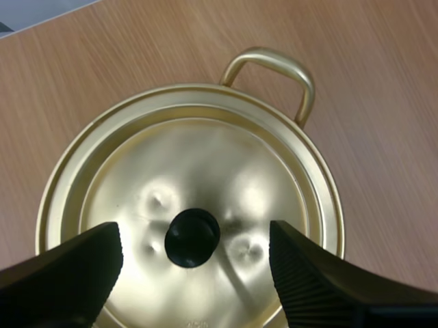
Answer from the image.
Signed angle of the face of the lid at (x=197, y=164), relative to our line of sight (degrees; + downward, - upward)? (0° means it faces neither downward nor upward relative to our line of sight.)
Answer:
-6
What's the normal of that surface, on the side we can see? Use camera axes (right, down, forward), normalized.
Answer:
x=-0.03, y=-0.11, z=-0.99
